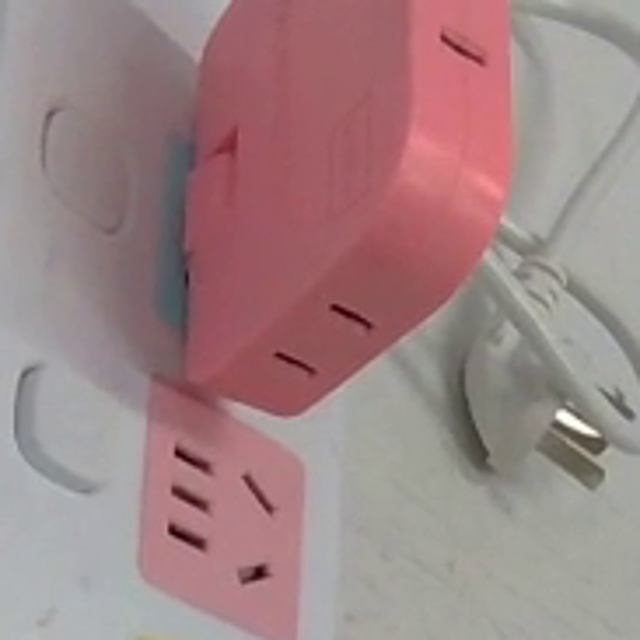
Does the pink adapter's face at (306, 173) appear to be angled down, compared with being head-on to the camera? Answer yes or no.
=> No
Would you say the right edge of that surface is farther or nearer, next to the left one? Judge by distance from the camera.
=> Nearer
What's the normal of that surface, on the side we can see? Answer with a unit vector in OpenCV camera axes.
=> x=-0.80, y=-0.30, z=-0.53
